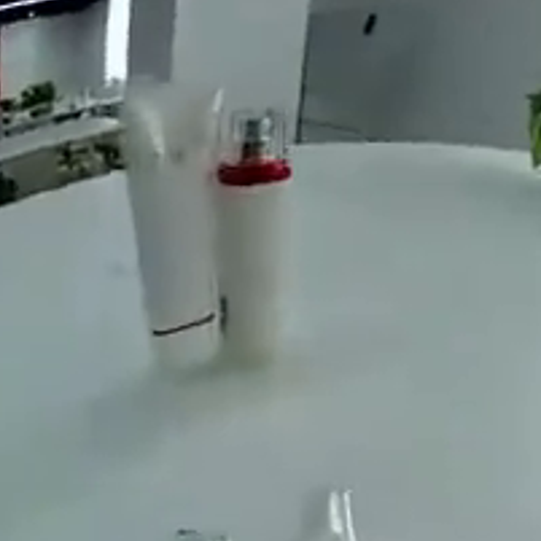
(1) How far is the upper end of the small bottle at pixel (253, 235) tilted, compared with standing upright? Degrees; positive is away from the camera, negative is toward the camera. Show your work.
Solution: Ends: upper (253, 111); lower (258, 361)
Axis, lower to upper (right, down, forward): (-0.04, -0.95, -0.31)
Up: (-0.01, -0.93, -0.35)
Result: 3
